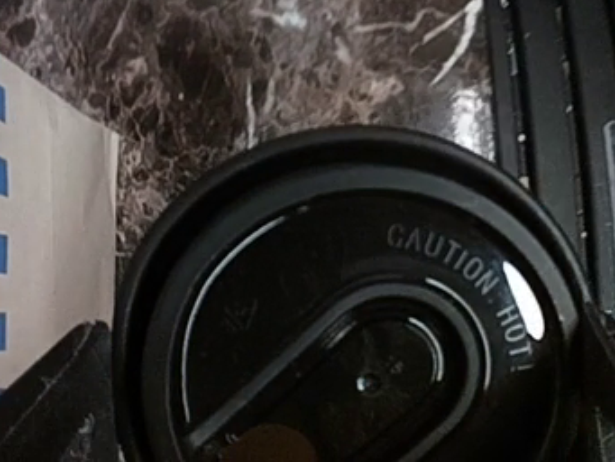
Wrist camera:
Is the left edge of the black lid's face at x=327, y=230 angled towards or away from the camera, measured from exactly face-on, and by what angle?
Away by 1°
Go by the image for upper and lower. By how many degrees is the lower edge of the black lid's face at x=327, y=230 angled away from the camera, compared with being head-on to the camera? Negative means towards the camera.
-8
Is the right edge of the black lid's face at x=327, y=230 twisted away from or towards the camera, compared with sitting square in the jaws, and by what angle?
0°
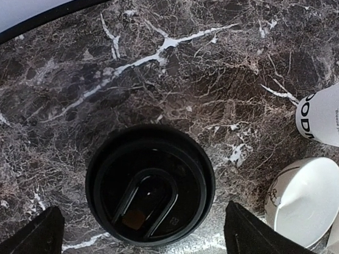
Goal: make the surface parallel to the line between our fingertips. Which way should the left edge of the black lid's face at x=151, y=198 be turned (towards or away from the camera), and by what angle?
Turn it towards the camera by 1°
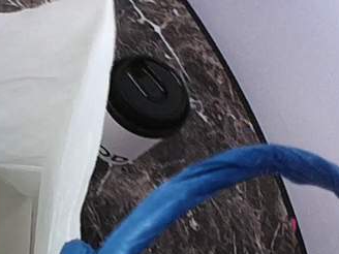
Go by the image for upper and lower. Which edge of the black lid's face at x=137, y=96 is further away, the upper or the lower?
Upper
